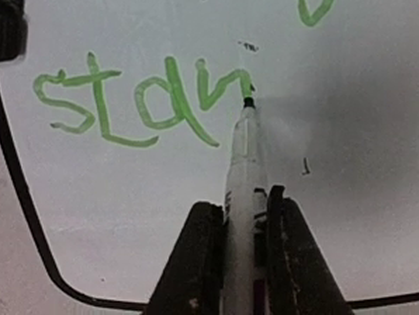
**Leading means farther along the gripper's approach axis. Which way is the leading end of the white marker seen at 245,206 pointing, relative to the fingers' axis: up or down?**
Down.

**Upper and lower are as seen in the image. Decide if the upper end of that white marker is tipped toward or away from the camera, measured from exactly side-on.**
Away from the camera.

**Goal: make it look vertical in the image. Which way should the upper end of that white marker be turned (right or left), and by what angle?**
Turn it left by 1 deg.

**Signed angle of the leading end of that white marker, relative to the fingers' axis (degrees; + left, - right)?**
-1

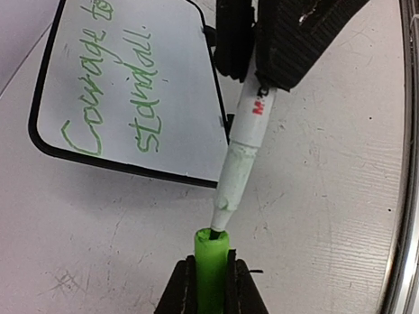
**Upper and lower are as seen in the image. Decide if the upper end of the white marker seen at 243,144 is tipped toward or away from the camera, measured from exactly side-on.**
Toward the camera.

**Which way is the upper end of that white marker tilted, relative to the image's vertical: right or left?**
Right.

